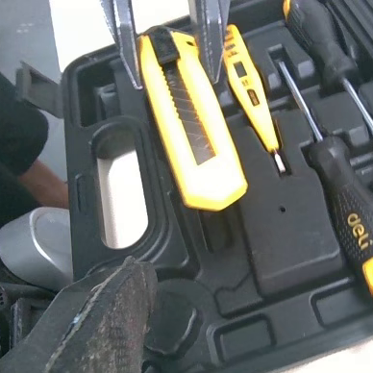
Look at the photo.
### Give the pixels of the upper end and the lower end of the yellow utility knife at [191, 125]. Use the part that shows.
[160, 27] and [218, 210]

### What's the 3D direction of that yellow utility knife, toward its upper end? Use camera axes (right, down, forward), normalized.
[-0.18, -0.71, 0.68]

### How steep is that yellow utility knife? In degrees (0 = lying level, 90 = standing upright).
5 degrees.

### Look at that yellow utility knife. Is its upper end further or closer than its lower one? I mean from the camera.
Further.

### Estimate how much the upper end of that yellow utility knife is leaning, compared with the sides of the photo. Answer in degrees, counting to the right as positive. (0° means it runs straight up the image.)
-18

